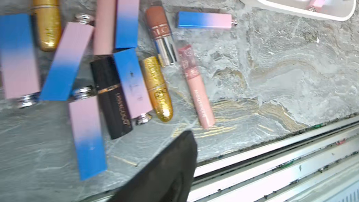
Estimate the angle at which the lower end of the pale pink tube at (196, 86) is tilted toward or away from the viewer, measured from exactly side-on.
8 deg away.
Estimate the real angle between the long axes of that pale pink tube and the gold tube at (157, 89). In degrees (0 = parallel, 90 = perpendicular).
2 deg.
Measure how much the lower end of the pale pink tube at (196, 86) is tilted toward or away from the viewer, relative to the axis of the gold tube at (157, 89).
2 deg away.
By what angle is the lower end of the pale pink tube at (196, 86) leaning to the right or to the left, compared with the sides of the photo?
18 deg right.
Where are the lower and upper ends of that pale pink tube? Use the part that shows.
(209, 127) and (183, 46)
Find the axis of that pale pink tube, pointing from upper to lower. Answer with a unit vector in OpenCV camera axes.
(0.36, 0.92, 0.15)
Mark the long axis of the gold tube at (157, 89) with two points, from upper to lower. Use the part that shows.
(147, 57) and (167, 121)
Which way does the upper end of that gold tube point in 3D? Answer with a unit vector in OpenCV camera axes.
(-0.36, -0.93, -0.12)
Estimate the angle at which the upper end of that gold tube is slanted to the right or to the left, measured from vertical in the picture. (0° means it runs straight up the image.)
17 deg left.
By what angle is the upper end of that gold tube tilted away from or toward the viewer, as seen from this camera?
3 deg toward.
